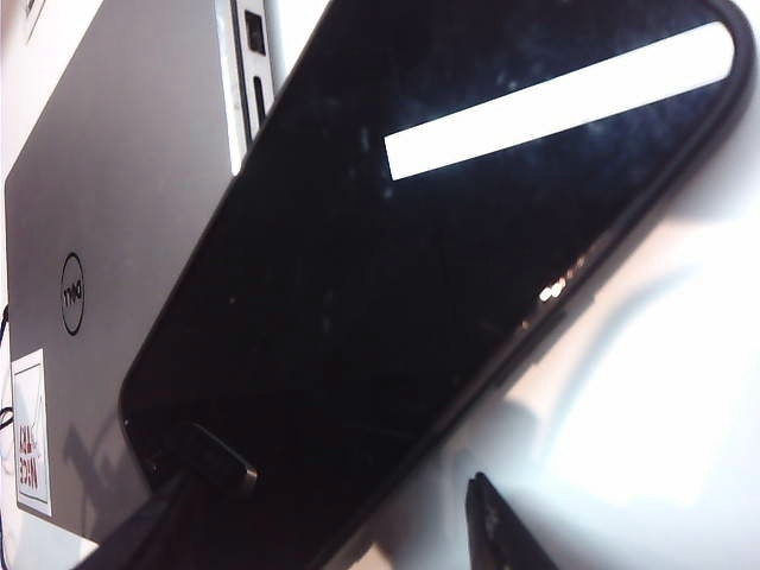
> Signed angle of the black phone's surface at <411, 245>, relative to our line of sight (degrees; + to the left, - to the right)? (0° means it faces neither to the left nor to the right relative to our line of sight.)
35
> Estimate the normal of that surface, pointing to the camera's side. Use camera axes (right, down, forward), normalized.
x=-0.62, y=-0.03, z=-0.78
